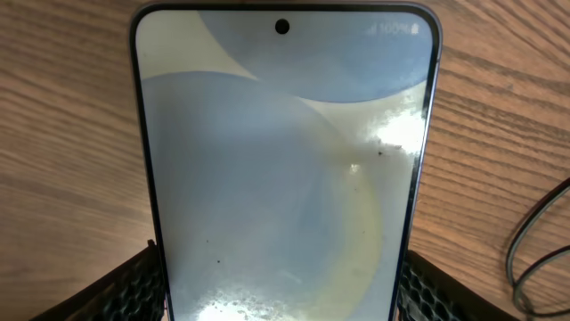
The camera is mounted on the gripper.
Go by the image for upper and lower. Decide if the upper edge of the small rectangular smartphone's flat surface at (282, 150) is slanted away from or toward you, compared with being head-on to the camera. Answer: Toward
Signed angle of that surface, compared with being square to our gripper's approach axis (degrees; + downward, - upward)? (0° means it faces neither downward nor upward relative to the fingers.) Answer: -7
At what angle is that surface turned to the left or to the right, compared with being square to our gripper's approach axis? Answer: 1 degree left
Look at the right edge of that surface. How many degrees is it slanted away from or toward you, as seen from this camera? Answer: 2 degrees toward
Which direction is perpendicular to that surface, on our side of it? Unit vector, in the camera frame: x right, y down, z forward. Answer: (-0.03, 0.32, -0.95)
